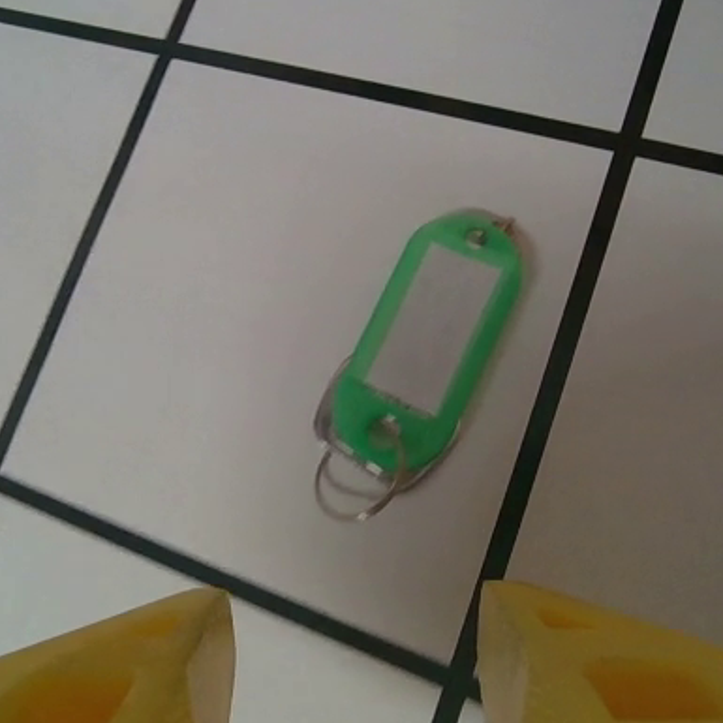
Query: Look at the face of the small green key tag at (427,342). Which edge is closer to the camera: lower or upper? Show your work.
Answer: Normal (right, down, forward): x=-0.21, y=-0.20, z=-0.96
Result: Lower
